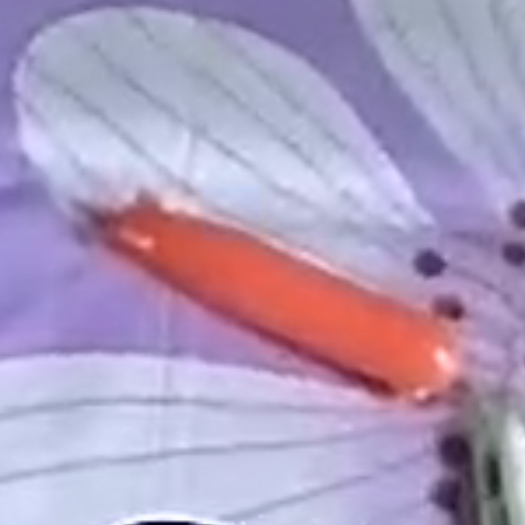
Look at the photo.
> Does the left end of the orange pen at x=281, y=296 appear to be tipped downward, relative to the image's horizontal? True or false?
false
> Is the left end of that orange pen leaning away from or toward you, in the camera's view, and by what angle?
toward by 2°
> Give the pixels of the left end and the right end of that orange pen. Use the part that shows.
x=100, y=211 and x=462, y=379
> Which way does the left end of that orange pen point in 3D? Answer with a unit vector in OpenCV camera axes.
[-0.90, -0.43, -0.02]
